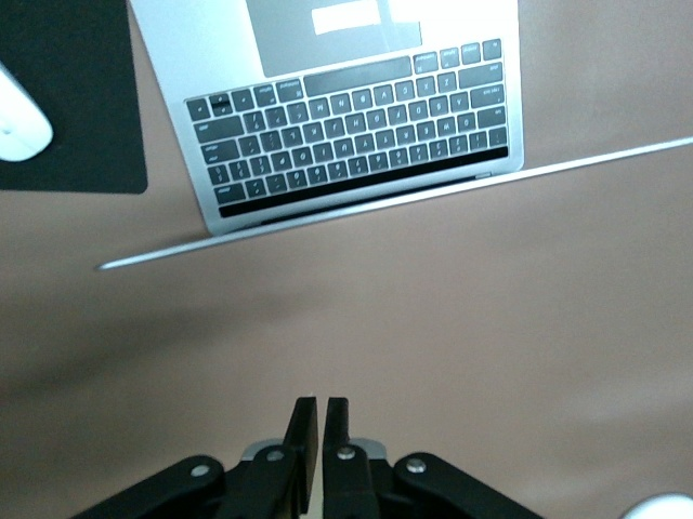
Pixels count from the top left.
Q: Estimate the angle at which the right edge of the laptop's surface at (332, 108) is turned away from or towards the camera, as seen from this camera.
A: away from the camera by 5 degrees
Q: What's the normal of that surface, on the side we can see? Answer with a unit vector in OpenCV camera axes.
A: x=0.11, y=0.35, z=-0.93
